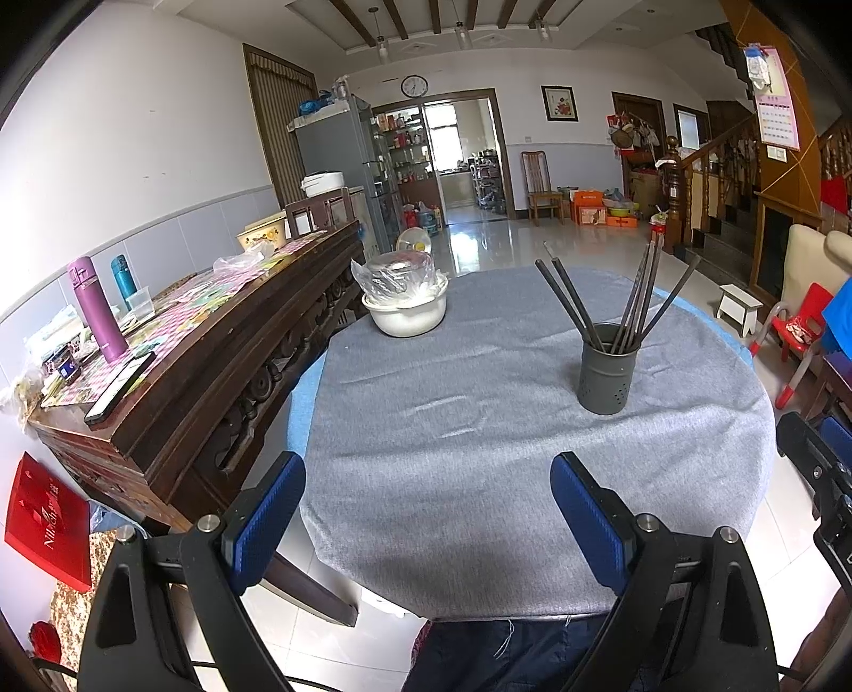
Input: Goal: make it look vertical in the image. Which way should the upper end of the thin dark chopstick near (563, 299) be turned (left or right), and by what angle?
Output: Turn it right by 33 deg
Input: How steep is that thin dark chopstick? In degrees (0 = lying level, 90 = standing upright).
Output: 58 deg
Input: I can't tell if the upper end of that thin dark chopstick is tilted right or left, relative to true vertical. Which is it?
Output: Left
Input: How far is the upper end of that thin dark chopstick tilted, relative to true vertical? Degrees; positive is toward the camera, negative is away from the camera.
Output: 17
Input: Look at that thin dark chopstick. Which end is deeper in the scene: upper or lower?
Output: The lower end
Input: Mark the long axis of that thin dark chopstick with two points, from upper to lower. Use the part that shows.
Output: (536, 259) and (588, 340)
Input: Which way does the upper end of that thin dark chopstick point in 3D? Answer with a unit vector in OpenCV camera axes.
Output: (-0.67, -0.63, -0.40)
